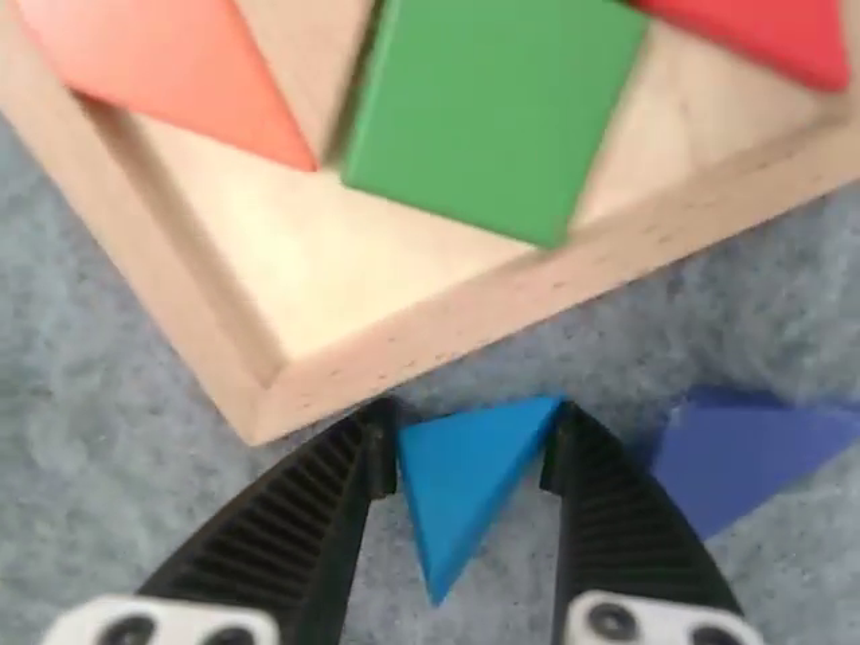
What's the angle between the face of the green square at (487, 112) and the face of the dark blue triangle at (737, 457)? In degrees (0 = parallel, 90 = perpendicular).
4 deg
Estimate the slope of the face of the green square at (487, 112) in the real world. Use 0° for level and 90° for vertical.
2 deg
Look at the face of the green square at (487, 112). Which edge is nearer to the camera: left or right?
left
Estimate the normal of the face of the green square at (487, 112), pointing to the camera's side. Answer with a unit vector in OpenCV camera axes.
[0.09, 0.35, -0.93]
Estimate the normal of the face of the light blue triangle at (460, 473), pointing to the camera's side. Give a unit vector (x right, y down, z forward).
[-0.08, -0.52, -0.85]
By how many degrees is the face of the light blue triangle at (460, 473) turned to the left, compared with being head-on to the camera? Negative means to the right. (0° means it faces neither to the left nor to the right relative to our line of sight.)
2
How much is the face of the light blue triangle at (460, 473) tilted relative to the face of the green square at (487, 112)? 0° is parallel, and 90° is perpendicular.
53 deg
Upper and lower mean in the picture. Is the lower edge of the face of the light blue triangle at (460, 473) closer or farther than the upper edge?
closer
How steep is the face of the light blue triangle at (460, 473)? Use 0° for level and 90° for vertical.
54 deg
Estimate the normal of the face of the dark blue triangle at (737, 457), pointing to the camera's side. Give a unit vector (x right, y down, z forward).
[0.10, 0.41, -0.91]
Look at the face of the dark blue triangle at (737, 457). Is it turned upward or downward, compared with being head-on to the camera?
down
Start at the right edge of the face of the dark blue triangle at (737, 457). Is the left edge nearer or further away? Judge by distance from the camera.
nearer
